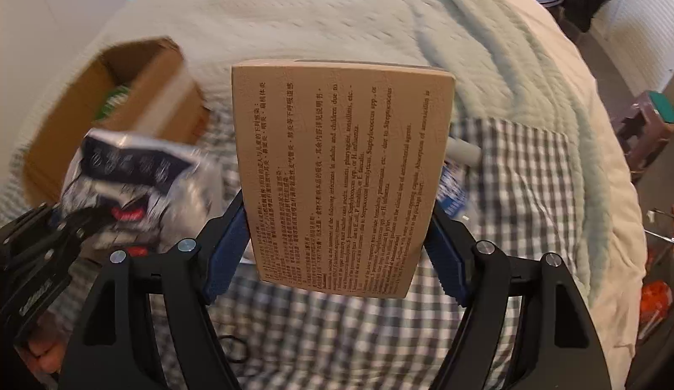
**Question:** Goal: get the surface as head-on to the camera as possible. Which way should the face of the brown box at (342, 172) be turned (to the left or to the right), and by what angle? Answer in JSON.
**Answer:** {"turn": "right", "degrees": 7}

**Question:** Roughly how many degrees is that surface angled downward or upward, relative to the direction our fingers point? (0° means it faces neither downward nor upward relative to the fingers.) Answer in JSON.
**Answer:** {"direction": "down", "degrees": 2}

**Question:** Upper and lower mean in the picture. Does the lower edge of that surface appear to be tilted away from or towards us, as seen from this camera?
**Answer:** Away.

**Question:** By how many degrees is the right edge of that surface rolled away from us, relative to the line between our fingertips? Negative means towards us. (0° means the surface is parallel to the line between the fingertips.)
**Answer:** -7

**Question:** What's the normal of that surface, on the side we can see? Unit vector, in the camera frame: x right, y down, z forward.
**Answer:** (-0.13, 0.52, -0.84)

